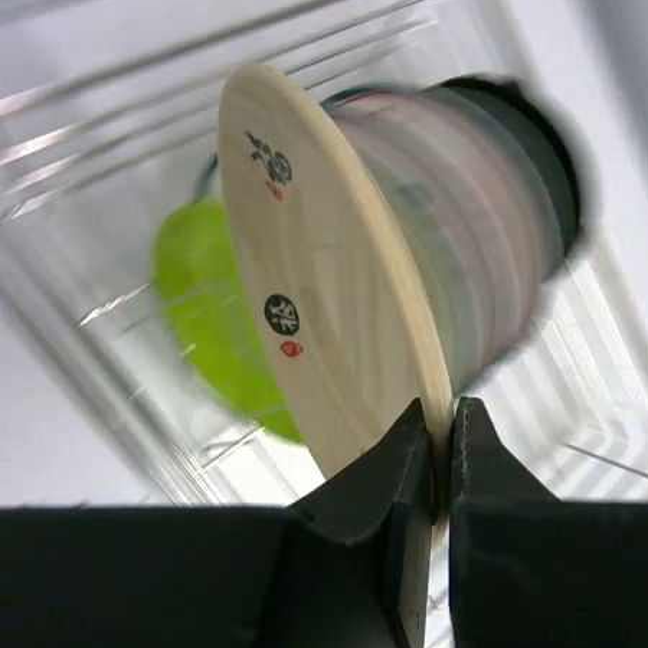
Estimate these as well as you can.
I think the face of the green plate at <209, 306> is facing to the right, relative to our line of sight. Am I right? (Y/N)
N

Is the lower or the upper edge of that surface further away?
lower

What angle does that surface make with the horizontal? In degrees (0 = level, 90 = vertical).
64°

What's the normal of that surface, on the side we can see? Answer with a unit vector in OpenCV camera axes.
[-0.57, 0.47, -0.68]

